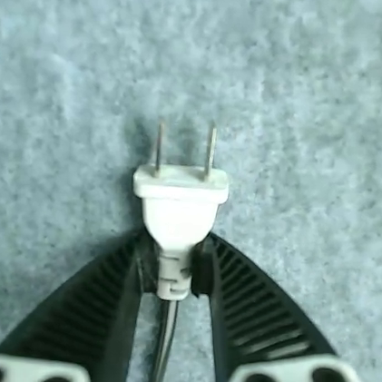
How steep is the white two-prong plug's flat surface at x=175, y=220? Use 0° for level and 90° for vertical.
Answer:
11°.
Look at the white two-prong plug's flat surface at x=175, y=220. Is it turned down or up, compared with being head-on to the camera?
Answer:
Down.
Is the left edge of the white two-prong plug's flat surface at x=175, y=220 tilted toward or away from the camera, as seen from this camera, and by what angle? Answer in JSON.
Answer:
{"direction": "away", "degrees": 4}
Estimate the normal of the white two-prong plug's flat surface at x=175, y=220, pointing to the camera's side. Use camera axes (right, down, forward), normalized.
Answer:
[-0.03, 0.52, -0.85]
